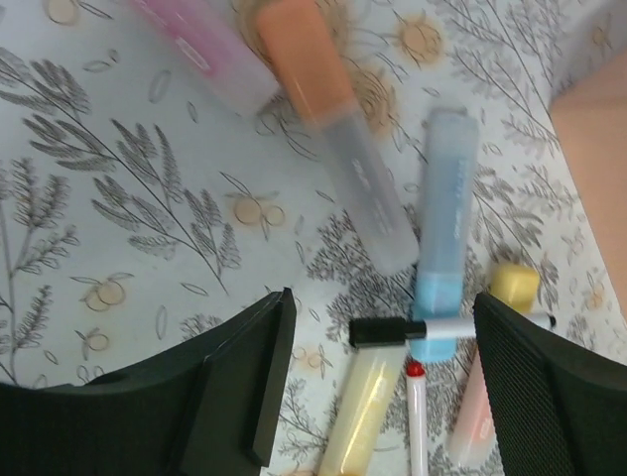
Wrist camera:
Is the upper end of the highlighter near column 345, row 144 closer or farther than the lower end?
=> Closer
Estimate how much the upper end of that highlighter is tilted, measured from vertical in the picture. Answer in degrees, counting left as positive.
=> 25
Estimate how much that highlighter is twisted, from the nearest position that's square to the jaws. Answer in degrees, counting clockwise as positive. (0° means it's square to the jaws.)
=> -26
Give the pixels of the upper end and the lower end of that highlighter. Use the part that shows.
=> column 277, row 0 and column 404, row 269
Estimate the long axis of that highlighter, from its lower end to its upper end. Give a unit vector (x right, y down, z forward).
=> (-0.46, -0.84, -0.30)
